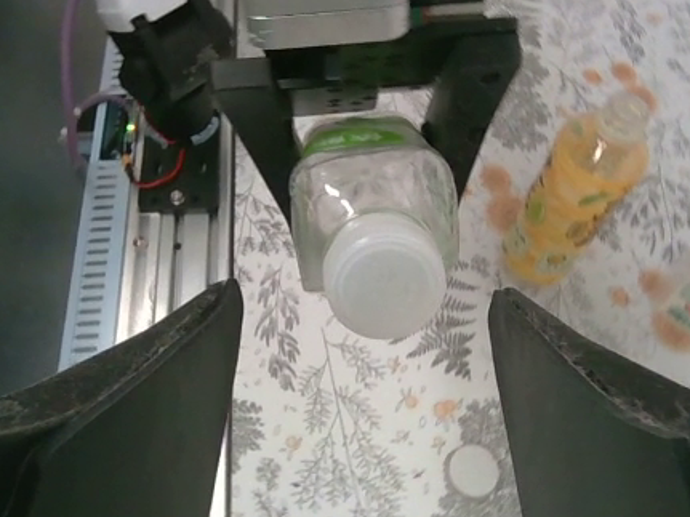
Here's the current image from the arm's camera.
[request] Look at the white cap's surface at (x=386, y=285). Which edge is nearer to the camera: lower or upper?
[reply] the upper edge
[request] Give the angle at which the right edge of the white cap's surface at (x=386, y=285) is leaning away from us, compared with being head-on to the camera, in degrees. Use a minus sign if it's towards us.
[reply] 3
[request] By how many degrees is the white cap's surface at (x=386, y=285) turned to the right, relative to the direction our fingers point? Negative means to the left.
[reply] 2
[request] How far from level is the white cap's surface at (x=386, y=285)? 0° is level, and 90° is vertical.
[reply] 55 deg
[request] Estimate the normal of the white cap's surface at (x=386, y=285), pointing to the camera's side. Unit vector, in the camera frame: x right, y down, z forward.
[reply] [-0.01, 0.47, -0.88]
